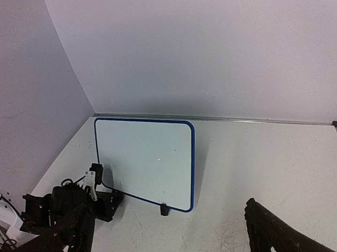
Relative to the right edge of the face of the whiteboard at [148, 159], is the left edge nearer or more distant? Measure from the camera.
More distant.

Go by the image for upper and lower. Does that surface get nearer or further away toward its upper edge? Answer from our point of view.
Nearer.

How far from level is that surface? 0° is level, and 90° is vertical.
59°.

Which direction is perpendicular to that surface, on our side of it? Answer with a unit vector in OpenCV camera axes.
[-0.46, 0.18, -0.87]

